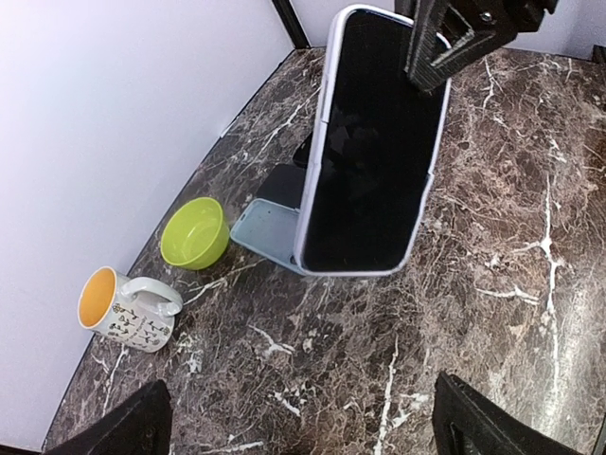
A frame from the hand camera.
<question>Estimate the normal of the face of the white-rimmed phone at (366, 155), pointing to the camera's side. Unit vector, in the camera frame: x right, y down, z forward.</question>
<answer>x=0.29, y=0.36, z=-0.88</answer>
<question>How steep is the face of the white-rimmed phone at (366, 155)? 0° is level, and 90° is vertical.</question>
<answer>68°</answer>
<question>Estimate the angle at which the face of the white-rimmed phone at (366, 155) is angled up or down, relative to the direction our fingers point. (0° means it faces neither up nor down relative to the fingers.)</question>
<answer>up by 1°</answer>
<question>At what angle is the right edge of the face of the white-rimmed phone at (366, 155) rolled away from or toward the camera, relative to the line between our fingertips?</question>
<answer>away by 16°</answer>
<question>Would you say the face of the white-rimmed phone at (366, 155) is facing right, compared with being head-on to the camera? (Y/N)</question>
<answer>Y</answer>
